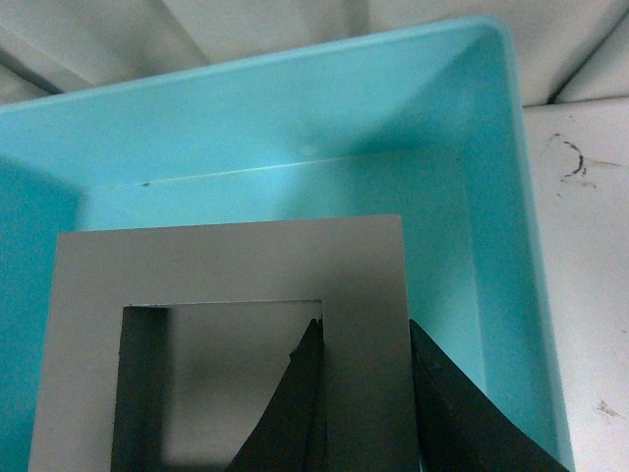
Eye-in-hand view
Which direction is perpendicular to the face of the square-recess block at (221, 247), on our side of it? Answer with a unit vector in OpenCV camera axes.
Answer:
[-0.08, -0.21, -0.97]
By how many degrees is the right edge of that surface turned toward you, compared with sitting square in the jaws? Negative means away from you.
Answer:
5
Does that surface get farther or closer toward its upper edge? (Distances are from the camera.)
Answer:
farther
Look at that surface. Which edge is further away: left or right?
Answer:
left
